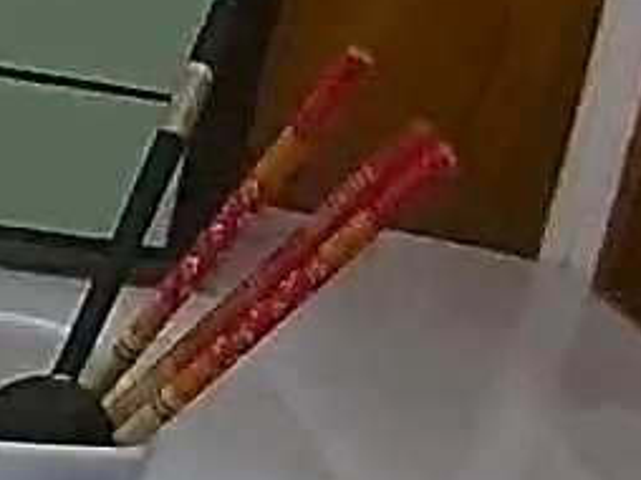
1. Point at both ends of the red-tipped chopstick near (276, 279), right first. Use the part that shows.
(433, 129) and (115, 428)
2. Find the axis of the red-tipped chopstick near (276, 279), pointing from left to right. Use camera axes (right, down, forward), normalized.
x=0.71, y=-0.64, z=-0.29
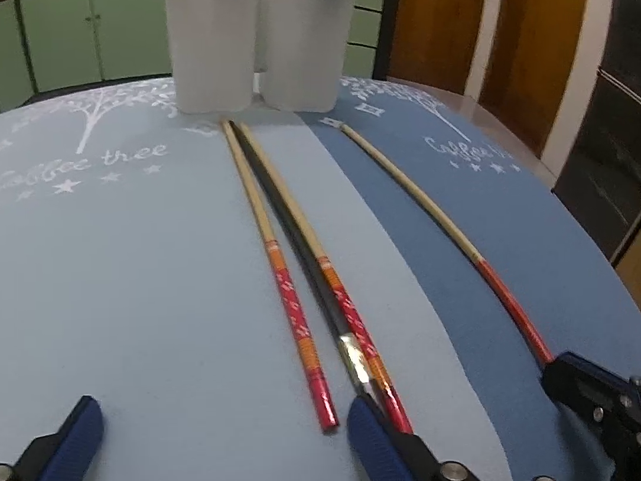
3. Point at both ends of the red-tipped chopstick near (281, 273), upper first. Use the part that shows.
(224, 120) and (330, 430)
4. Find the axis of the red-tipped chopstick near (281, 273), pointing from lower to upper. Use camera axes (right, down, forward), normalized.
x=-0.32, y=-0.67, z=0.67
